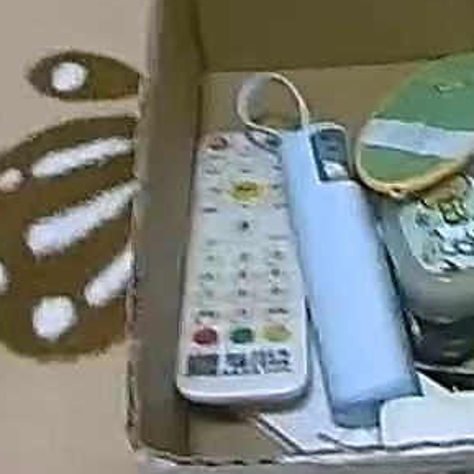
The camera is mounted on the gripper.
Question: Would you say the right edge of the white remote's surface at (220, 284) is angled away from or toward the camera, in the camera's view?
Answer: toward the camera

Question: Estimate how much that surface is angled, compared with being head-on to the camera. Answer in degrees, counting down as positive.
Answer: -46

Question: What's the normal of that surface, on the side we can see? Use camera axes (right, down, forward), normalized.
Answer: x=-0.11, y=-0.75, z=-0.66

